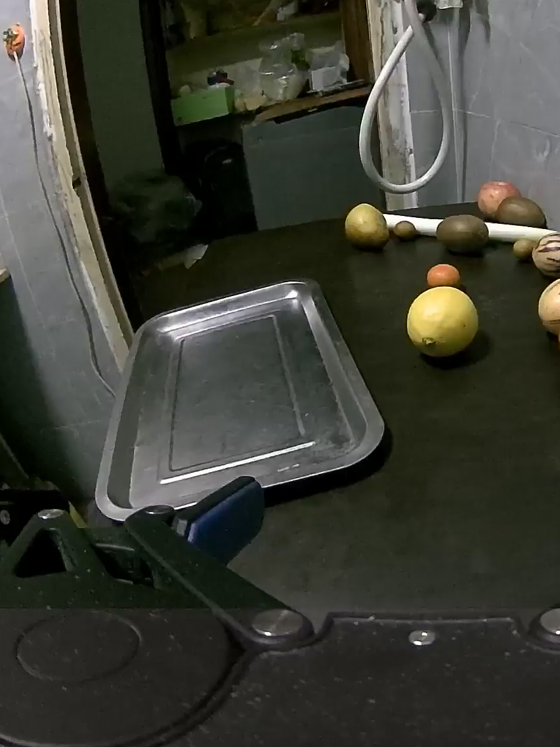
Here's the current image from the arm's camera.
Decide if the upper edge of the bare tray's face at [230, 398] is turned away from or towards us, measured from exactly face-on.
away from us
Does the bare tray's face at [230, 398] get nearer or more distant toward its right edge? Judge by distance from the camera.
nearer
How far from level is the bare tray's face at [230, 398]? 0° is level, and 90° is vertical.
0°
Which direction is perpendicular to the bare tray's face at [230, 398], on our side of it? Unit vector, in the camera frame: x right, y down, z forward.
(-0.23, -0.81, -0.53)
